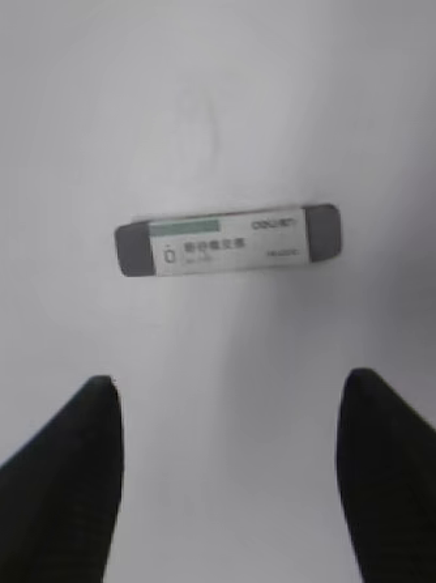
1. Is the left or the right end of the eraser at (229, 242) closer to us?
Right
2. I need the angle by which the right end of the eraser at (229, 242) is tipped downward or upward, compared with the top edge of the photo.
5° up
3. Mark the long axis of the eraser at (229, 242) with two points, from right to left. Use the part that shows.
(341, 232) and (117, 252)
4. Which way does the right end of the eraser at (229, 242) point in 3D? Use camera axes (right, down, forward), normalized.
[0.98, -0.08, -0.16]
